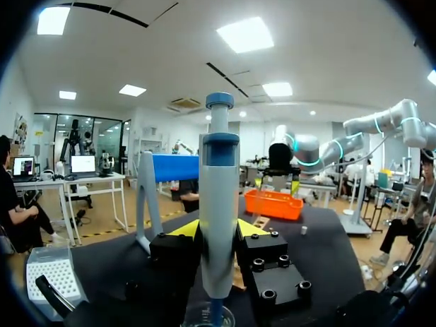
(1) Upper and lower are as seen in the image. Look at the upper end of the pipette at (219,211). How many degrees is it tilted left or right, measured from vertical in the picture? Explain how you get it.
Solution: Ends: upper (219,92); lower (217,326)
Result: 0 degrees
